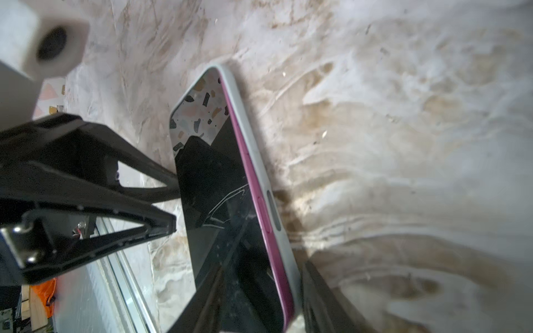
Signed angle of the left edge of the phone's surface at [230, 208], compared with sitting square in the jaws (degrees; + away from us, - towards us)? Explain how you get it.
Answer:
Normal (right, down, forward): (-0.61, -0.03, -0.79)
Line between the fingertips: (1.00, 0.00, 0.03)
Result: 39
